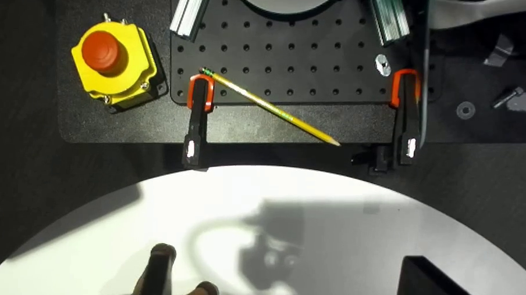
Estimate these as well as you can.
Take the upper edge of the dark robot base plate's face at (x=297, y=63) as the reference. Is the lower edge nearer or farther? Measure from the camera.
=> Nearer
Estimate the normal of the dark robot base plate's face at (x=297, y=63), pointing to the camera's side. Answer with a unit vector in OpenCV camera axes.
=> x=0.02, y=-0.10, z=-0.99
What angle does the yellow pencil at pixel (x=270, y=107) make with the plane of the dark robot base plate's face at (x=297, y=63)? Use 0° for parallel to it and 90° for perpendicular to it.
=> 0 degrees
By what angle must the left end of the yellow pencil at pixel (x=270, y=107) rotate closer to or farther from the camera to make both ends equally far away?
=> Turn it closer to the camera by 3 degrees
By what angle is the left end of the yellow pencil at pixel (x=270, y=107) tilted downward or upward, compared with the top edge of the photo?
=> Up by 29 degrees
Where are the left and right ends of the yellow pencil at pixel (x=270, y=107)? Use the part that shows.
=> (x=200, y=68) and (x=339, y=146)
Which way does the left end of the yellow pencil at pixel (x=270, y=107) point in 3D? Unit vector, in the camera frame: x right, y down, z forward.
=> x=-0.87, y=-0.50, z=0.03
